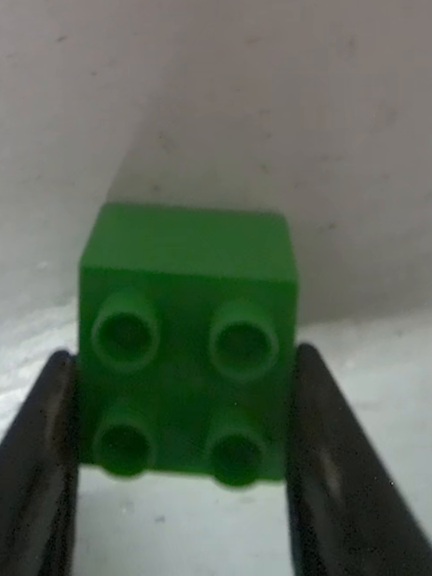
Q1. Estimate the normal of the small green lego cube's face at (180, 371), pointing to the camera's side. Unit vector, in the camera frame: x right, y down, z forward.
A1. (0.01, 0.42, -0.91)

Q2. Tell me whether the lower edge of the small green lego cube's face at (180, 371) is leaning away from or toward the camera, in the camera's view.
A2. away

